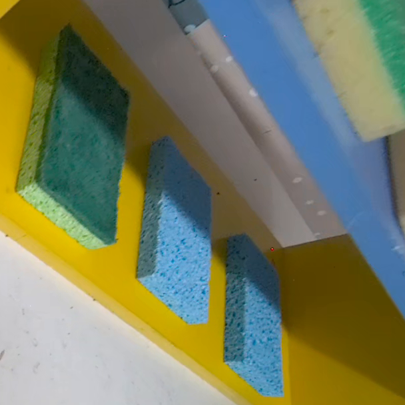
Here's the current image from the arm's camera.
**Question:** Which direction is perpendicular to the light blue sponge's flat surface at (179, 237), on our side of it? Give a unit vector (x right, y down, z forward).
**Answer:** x=0.90, y=-0.27, z=-0.34

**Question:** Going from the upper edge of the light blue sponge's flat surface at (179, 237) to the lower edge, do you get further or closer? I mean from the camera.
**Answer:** closer

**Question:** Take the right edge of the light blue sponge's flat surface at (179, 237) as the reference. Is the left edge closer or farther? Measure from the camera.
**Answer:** closer

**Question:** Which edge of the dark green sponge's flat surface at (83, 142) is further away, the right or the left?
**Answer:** right

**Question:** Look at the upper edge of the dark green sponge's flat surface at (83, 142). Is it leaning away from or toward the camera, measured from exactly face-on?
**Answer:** away

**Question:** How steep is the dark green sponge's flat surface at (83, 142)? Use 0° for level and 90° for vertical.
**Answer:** 1 degree

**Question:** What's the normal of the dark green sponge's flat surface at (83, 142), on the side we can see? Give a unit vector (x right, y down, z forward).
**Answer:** x=0.90, y=-0.26, z=-0.34

